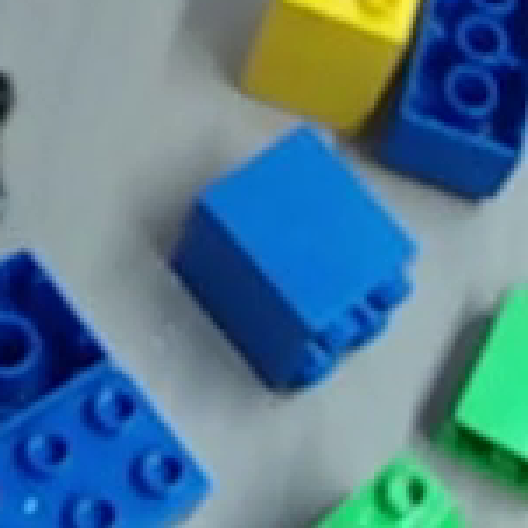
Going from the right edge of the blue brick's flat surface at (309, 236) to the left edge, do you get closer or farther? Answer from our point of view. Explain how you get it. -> Normal (right, down, forward): (0.21, -0.44, -0.87)
Result: Closer
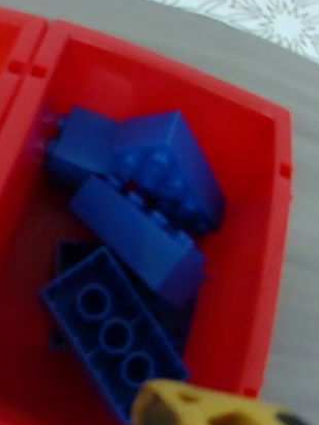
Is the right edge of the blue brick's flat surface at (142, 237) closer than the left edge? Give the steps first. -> Normal (right, down, forward): (-0.34, -0.45, -0.83)
Result: Yes
